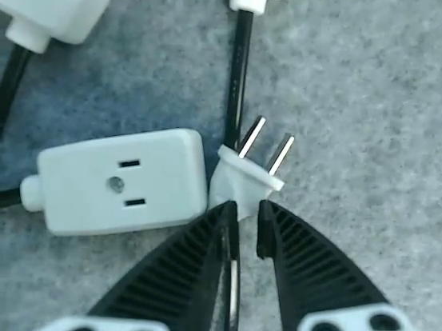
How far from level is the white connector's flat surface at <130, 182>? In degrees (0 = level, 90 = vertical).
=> 2°
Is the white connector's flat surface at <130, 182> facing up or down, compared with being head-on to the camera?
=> down
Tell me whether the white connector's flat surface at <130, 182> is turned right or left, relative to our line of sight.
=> left
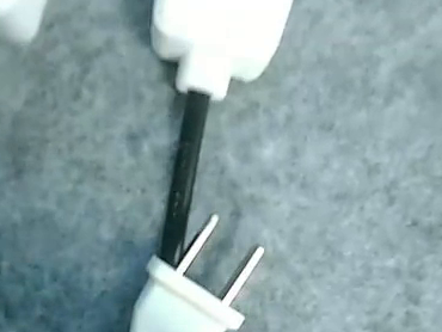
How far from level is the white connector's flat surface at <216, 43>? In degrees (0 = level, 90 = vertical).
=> 17°
